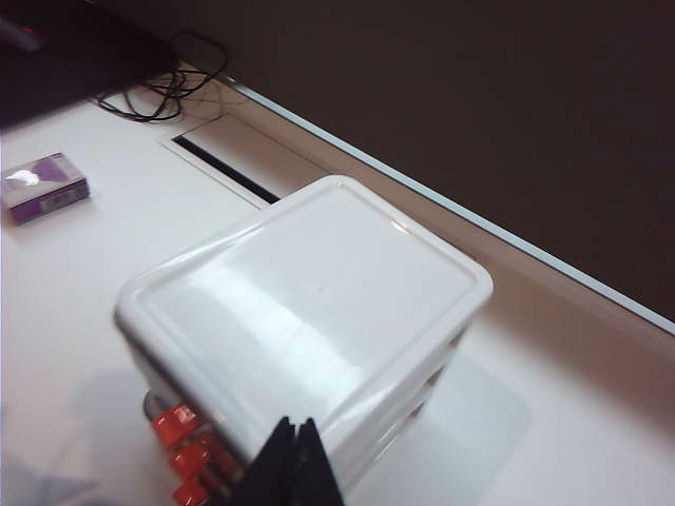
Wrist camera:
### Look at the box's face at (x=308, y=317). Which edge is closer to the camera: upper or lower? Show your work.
Normal (right, down, forward): x=0.11, y=-0.67, z=-0.73
Result: Lower

